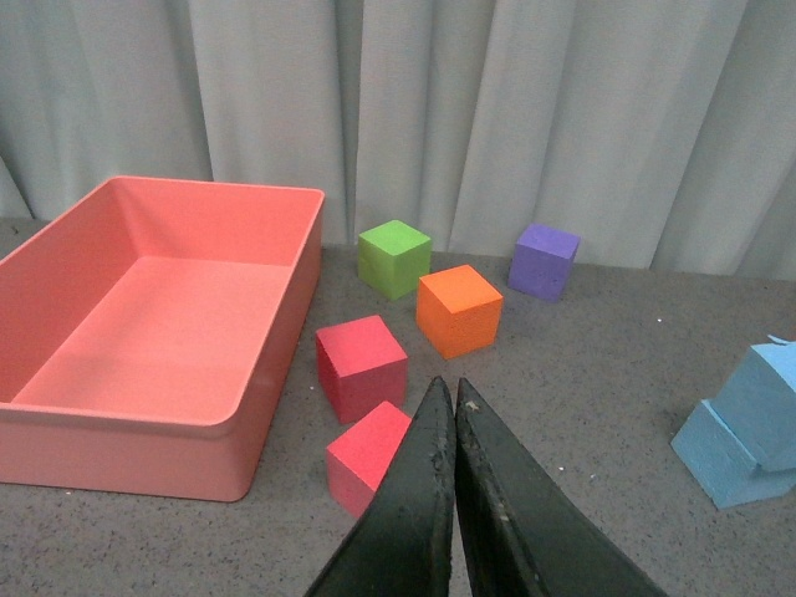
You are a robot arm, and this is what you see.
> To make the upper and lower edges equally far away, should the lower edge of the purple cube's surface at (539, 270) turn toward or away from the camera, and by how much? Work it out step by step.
Normal (right, down, forward): (-0.50, 0.50, -0.71)
Result: Turn it 28° toward the camera
